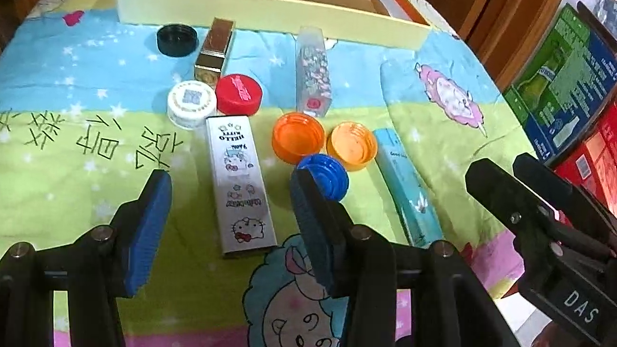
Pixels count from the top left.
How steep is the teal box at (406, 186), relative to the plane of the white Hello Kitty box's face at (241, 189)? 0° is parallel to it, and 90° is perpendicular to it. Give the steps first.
Ends: upper (379, 127); lower (429, 245)
Axis, lower to upper (right, down, forward): [-0.30, -0.89, 0.35]
Other normal: [0.32, -0.47, -0.82]
Result: 2 degrees
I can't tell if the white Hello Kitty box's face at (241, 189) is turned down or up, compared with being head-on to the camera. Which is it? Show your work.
Normal (right, down, forward): [0.32, -0.47, -0.82]
Result: Up
